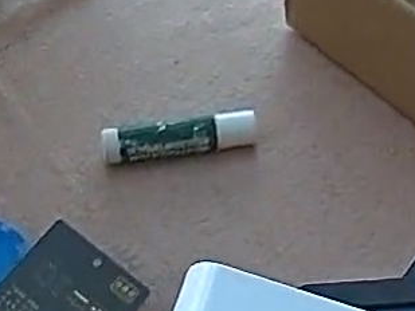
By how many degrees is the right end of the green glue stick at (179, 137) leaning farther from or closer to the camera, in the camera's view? Farther from the camera by 3°.
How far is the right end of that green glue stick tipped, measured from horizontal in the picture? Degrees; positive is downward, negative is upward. -8
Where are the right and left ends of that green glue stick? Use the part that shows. (257, 126) and (101, 148)
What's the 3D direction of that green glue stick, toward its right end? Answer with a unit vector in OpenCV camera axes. (0.99, -0.14, 0.08)
